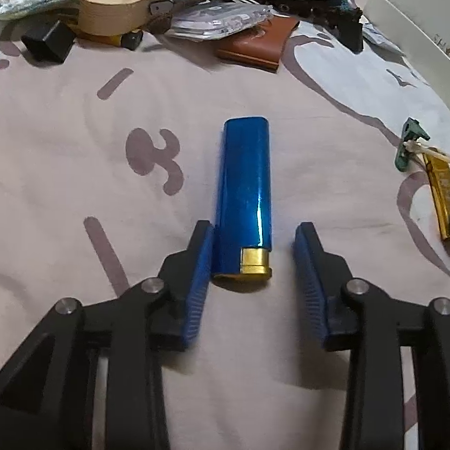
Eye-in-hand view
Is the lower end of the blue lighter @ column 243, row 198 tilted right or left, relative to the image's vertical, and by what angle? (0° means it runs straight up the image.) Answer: left by 1 deg
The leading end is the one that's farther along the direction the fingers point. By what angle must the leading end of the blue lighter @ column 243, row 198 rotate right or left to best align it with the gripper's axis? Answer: turn it left by 1 deg
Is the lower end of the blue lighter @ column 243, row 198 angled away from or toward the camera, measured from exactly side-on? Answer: toward
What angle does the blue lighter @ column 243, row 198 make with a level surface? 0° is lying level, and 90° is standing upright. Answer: 4 deg
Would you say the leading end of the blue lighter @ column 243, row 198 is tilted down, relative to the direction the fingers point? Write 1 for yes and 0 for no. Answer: 0
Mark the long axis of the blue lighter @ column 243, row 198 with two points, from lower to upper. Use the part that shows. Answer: column 241, row 280 and column 245, row 116
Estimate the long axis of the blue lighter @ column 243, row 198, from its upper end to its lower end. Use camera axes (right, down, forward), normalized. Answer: x=-0.05, y=0.91, z=-0.42
